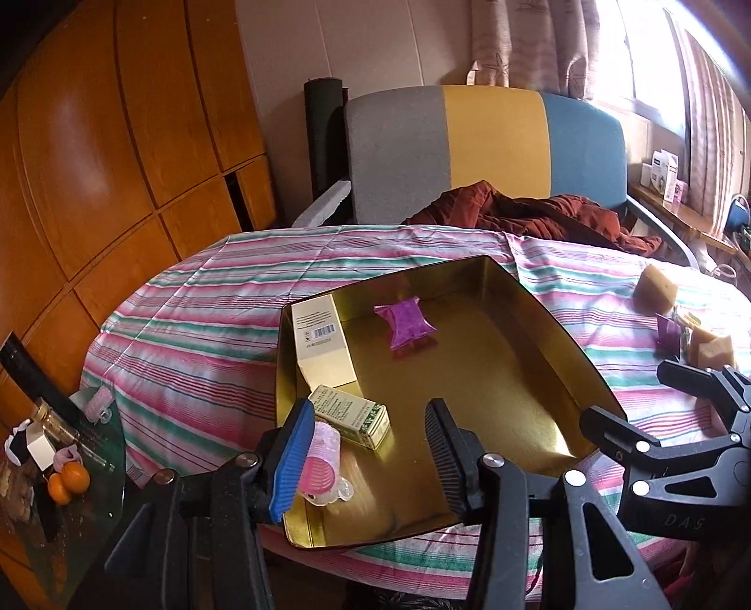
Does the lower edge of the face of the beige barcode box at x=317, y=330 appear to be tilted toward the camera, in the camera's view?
yes
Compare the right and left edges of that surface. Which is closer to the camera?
the right edge
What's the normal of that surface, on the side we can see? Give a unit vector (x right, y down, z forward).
x=-0.15, y=-0.77, z=-0.62
